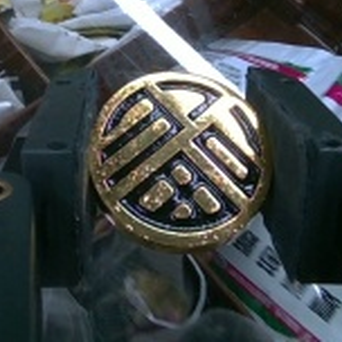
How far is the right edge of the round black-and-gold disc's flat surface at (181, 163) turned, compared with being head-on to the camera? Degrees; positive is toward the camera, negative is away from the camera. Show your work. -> Normal (right, down, forward): (0.07, -0.38, -0.92)
Result: -5
